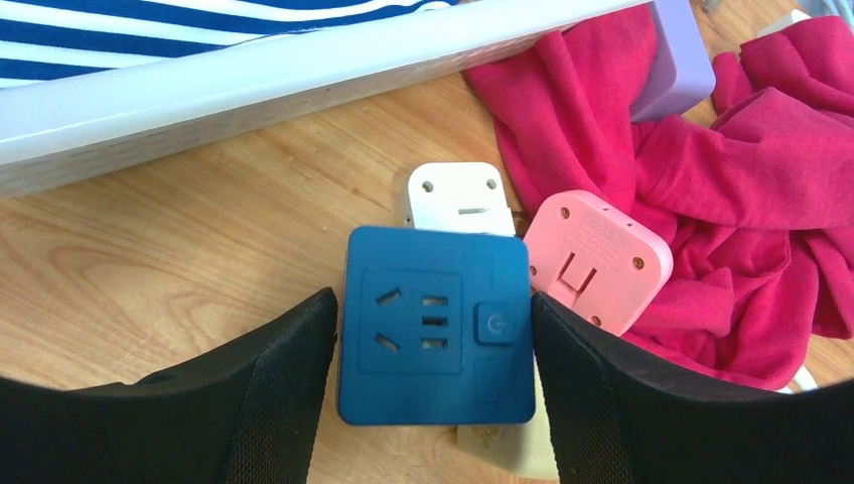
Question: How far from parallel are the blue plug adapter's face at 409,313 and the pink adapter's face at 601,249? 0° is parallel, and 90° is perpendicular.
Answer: 61°

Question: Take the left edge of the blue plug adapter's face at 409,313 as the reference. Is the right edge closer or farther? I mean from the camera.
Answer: Farther

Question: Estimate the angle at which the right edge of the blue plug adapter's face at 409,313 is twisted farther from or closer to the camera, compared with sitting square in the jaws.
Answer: 14° farther from the camera

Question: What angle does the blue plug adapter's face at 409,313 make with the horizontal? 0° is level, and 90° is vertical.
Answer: 9°

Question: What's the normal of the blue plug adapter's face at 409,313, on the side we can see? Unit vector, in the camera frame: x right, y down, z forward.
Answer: [0.22, -0.22, -0.95]

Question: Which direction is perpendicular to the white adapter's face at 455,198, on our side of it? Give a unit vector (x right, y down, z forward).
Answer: [0.35, -0.25, -0.90]

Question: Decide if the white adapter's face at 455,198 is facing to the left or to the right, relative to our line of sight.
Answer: To the right

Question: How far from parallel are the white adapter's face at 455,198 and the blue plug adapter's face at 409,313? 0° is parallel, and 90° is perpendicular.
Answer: 8°

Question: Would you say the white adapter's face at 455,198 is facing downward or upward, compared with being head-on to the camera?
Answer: Upward

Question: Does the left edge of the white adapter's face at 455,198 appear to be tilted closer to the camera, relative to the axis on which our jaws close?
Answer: Yes

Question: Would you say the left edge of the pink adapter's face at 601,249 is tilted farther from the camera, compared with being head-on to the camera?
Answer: Yes

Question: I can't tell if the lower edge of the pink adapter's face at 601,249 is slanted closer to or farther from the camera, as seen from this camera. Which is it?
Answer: Farther from the camera

